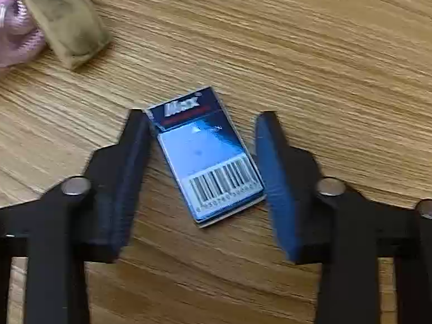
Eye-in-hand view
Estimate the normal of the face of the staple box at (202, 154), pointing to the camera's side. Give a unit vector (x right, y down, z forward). x=0.06, y=-0.31, z=-0.95
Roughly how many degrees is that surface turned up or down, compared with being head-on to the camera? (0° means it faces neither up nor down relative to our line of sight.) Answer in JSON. {"direction": "up", "degrees": 19}
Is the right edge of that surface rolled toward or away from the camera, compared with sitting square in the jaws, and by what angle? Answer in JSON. {"direction": "away", "degrees": 1}
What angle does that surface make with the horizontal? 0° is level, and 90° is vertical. 2°
